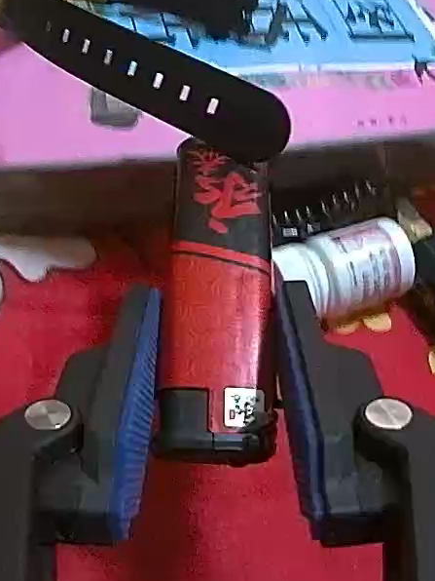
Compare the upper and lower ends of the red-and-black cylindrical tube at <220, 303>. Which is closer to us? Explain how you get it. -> Ends: lower <211, 462>; upper <228, 143>
Axis, upper to lower (right, down, forward): [-0.05, 0.89, -0.44]
Result: Lower
